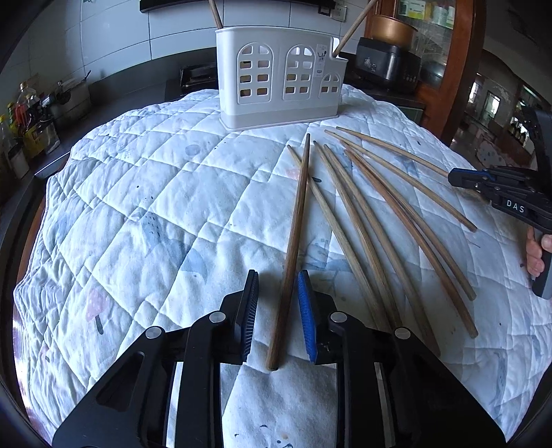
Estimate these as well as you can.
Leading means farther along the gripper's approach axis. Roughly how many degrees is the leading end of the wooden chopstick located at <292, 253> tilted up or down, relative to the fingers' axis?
Up by 35 degrees.
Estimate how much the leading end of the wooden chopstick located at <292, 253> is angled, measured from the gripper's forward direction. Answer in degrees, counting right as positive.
12
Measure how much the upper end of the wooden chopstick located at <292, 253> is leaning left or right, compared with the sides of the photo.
Right by 9 degrees.
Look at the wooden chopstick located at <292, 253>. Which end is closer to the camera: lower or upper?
Lower.
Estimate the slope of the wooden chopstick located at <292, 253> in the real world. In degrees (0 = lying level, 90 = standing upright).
1 degree.
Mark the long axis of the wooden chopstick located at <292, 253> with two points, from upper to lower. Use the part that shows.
<308, 133> and <272, 370>
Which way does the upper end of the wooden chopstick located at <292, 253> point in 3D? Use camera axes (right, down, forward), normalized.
[0.17, -0.77, 0.62]
